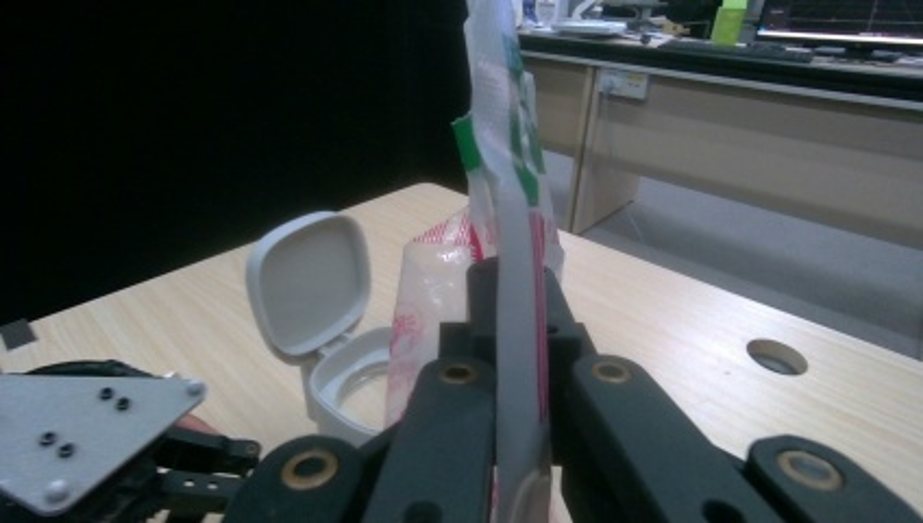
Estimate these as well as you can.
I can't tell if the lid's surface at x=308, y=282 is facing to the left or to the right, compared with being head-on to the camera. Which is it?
Right
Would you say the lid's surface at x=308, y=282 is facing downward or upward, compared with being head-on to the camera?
Down
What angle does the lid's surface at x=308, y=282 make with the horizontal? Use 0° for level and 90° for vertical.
89 deg
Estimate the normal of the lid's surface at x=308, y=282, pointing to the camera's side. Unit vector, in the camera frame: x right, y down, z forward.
[0.83, 0.32, -0.46]
